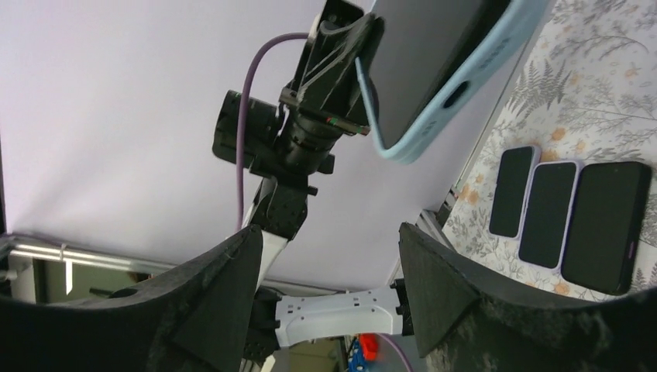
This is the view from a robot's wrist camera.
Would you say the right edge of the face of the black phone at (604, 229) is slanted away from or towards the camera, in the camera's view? towards the camera
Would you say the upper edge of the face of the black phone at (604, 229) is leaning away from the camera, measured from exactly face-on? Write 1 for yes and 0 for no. 1
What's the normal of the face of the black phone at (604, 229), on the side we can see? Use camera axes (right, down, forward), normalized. [-0.95, -0.22, -0.22]
